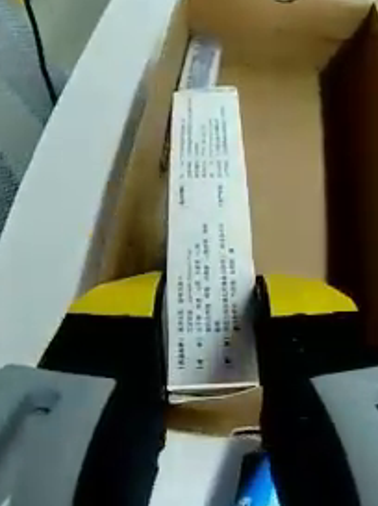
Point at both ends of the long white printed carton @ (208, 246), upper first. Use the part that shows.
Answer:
(202, 88) and (215, 401)
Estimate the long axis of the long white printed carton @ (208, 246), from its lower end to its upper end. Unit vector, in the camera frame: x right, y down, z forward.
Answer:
[-0.01, -0.93, 0.36]
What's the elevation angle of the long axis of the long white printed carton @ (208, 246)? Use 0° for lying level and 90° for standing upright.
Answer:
3°
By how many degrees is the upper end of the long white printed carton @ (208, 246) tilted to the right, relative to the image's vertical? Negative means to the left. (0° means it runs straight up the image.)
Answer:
-2
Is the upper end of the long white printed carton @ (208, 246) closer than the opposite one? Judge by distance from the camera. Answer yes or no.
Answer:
no
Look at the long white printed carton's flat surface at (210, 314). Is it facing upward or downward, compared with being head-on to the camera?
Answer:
upward
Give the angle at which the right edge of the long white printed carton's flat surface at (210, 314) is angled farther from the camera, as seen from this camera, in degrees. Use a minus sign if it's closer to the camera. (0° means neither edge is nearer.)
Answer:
5
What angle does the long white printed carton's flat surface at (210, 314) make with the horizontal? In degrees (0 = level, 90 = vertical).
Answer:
6°
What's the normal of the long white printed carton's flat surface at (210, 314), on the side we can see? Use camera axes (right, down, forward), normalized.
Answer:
[0.03, -0.40, -0.92]
